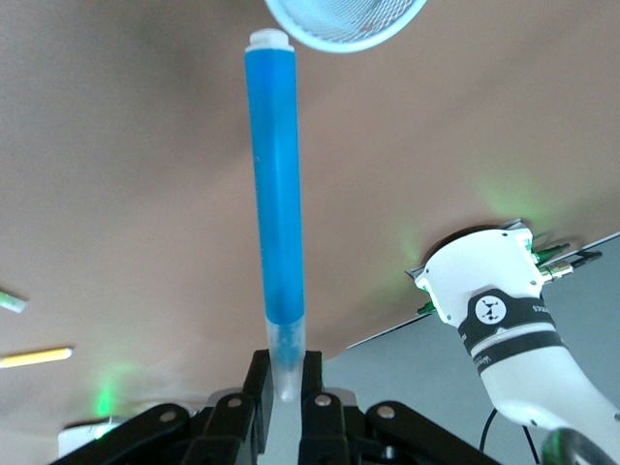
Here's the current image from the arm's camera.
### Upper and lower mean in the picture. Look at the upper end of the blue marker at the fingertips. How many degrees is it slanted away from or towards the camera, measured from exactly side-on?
28 degrees towards

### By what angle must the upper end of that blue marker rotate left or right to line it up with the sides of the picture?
Turn it 4 degrees right

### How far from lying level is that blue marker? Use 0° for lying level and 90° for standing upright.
28 degrees

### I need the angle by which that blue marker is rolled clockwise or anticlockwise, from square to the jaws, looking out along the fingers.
1 degree anticlockwise

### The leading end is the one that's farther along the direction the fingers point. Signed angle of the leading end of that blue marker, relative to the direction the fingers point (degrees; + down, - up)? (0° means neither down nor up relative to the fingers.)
72

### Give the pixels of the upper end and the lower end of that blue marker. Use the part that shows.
<268, 29> and <291, 400>

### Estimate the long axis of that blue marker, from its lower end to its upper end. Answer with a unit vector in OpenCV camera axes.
[-0.03, -0.91, -0.41]

